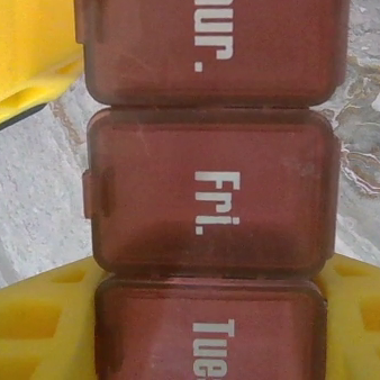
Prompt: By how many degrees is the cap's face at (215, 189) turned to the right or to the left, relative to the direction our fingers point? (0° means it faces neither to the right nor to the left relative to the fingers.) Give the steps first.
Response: Normal (right, down, forward): x=-0.11, y=0.31, z=-0.95
Fingers: x=0.02, y=-0.58, z=0.81
Result: To the left by 5 degrees.

